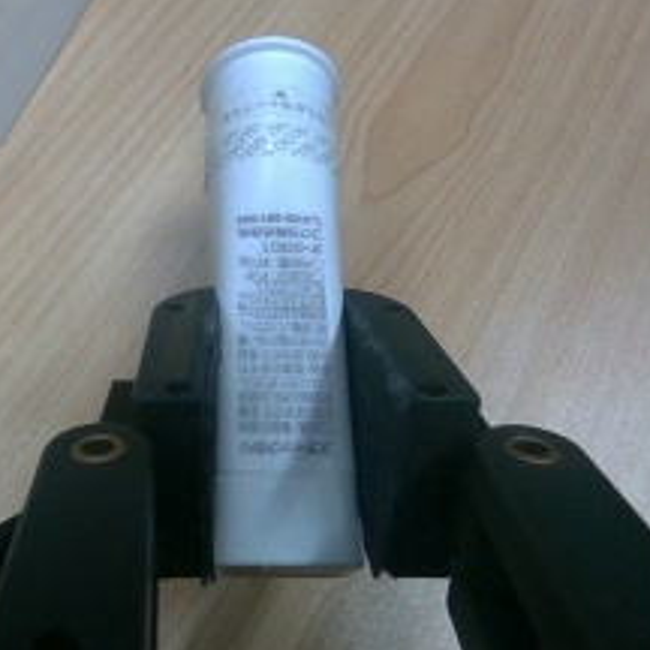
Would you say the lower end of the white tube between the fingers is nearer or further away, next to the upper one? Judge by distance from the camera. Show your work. Ends: lower 287,573; upper 261,37
Axis, upper to lower (right, down, forward): x=0.06, y=0.97, z=-0.23
Result: Nearer
